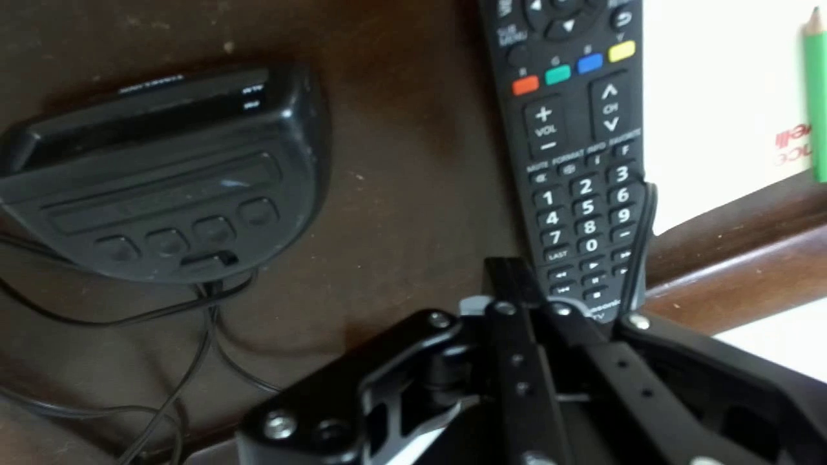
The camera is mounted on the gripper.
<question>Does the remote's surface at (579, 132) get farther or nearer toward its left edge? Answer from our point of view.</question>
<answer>nearer</answer>
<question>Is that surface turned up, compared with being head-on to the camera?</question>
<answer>no</answer>
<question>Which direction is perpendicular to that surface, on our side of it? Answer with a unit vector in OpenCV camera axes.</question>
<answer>x=0.12, y=0.62, z=-0.77</answer>
